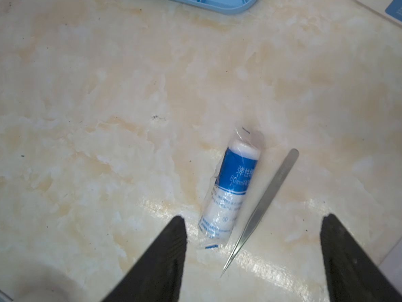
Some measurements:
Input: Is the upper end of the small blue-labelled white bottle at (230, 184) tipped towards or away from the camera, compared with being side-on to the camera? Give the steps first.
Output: Ends: upper (249, 129); lower (208, 249)
Axis, lower to upper (right, down, forward): (0.35, -0.93, -0.13)
Result: Towards
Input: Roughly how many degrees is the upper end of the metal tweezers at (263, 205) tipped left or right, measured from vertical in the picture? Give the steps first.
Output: Ends: upper (296, 149); lower (223, 273)
Result: Right by 30 degrees
